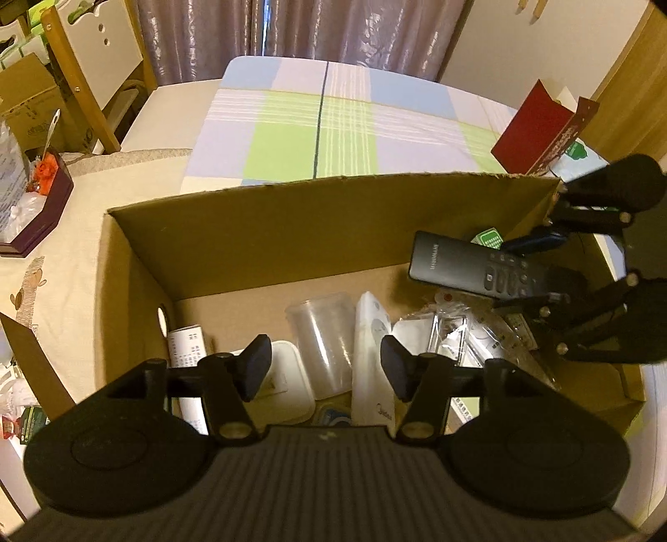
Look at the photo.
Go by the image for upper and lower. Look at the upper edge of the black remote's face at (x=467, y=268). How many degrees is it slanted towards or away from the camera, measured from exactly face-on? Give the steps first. Normal (right, down, forward): x=-0.09, y=-0.30, z=-0.95
Result: away by 19 degrees
